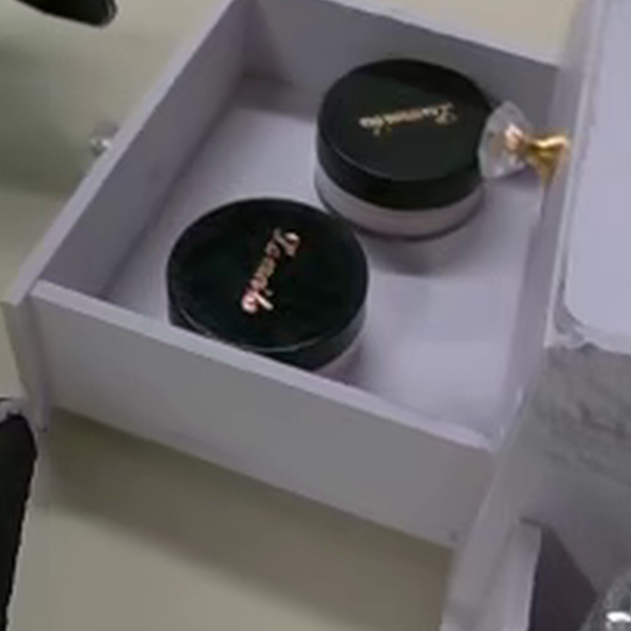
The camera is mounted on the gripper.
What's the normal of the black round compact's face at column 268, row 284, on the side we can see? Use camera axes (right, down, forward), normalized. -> (0.02, -0.60, -0.80)
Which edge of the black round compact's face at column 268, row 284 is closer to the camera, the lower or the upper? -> lower
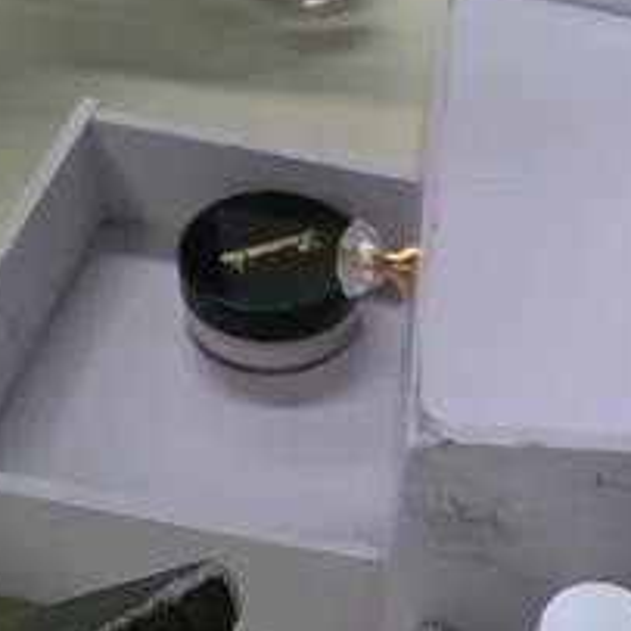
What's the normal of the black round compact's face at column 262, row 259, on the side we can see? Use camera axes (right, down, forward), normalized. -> (0.02, -0.67, -0.74)
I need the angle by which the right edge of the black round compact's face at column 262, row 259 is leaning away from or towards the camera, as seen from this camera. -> 0 degrees
